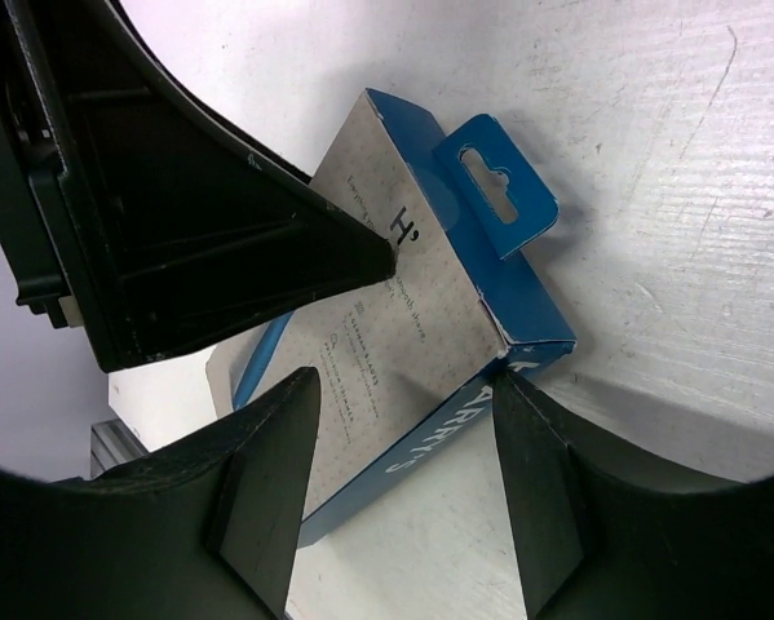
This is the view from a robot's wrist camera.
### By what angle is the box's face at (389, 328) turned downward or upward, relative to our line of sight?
3 deg up

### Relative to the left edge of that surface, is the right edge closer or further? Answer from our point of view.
closer

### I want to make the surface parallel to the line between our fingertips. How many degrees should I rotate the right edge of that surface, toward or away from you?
turn it 48 deg away from me

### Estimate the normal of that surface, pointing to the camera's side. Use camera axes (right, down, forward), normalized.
x=-0.76, y=-0.05, z=-0.65

